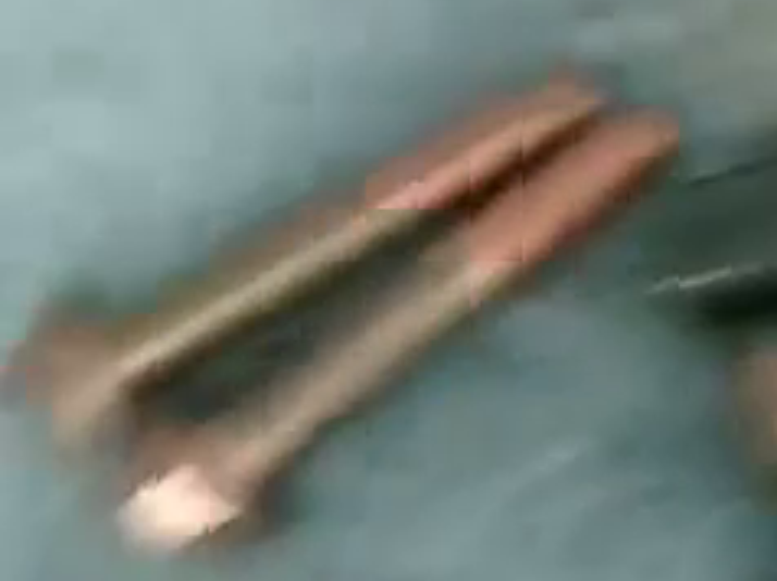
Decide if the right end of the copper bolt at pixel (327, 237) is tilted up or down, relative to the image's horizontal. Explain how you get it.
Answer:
Ends: right (594, 86); left (33, 407)
Result: Up.
